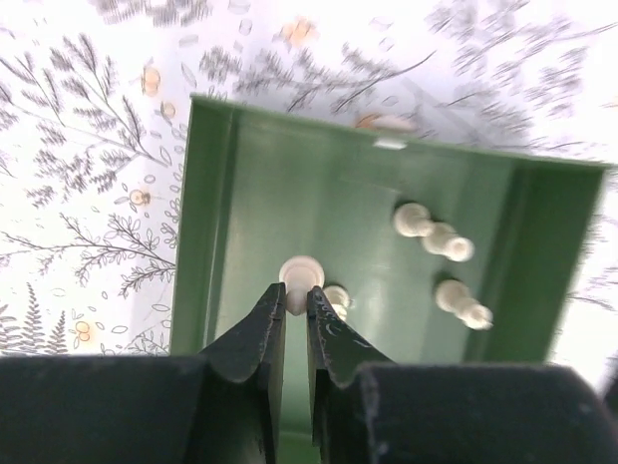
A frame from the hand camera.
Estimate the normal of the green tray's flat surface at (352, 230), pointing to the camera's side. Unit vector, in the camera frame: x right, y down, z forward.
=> [-0.01, 0.15, -0.99]
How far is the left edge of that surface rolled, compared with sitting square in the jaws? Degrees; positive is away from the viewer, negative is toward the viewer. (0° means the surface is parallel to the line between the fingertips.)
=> 2
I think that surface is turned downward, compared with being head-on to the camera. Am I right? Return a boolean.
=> True
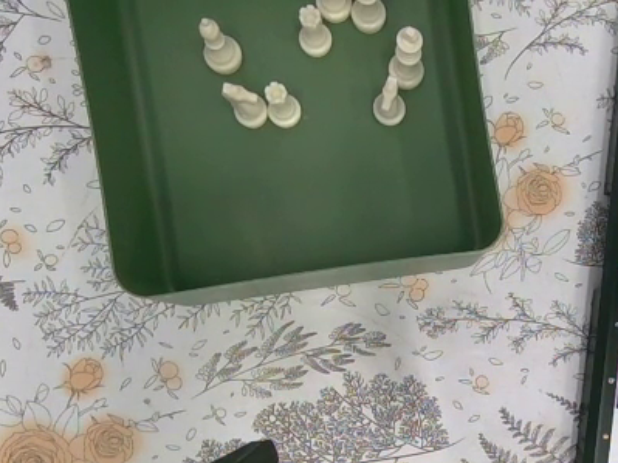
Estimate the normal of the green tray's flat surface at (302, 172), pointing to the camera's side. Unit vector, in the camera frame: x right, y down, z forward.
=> [-0.14, -0.21, -0.97]
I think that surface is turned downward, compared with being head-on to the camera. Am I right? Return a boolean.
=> False
